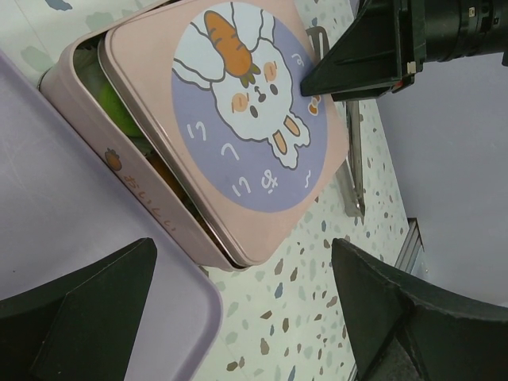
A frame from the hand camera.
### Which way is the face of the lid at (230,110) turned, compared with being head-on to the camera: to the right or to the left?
right

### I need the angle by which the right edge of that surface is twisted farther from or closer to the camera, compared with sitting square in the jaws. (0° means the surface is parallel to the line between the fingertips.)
farther by 42 degrees

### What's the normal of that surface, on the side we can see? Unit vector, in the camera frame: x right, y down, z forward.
(0.68, -0.07, -0.73)

